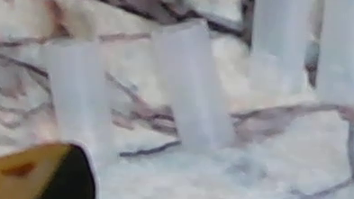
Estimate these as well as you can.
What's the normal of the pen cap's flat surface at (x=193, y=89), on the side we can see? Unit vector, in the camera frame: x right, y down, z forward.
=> (0.15, 0.27, -0.95)
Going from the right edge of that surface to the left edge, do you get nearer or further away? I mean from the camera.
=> Nearer.
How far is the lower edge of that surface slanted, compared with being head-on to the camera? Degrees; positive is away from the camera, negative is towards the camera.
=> 15
